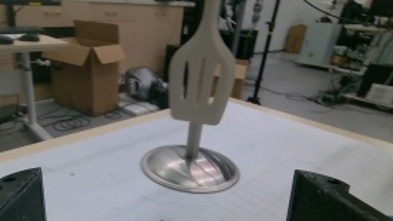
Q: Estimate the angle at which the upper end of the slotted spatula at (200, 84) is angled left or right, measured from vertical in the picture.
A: Right by 8 deg
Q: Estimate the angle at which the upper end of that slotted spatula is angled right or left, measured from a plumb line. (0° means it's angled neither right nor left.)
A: Left by 1 deg
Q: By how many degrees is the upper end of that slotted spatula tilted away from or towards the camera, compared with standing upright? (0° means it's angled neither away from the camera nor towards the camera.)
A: 0 deg
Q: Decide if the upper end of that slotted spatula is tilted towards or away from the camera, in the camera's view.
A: Towards
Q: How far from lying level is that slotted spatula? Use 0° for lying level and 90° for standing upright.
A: 89 deg
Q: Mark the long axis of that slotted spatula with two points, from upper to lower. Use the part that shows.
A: (211, 0) and (189, 157)
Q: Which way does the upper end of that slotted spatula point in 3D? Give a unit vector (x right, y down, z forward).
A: [0.12, -0.94, -0.32]
